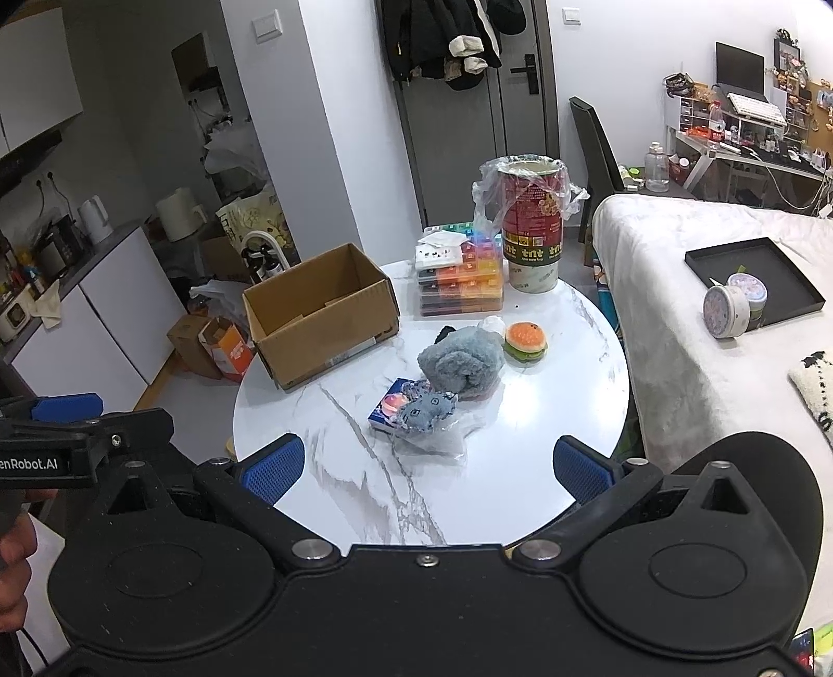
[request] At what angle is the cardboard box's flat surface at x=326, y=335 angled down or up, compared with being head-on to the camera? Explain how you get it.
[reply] Normal (right, down, forward): [0.46, 0.43, -0.78]
Result: 26 deg down.
